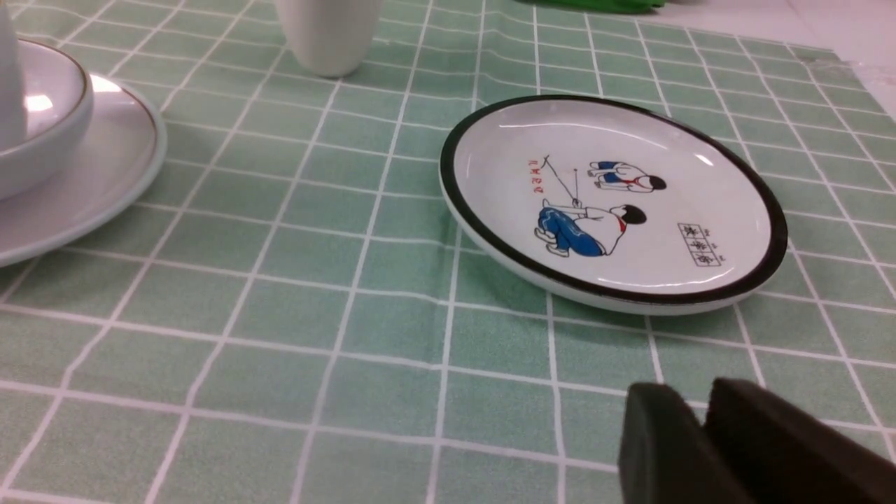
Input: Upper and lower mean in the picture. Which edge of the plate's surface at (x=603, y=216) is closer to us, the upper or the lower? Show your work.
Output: Normal (right, down, forward): (0.11, -0.72, -0.69)
Result: the lower edge
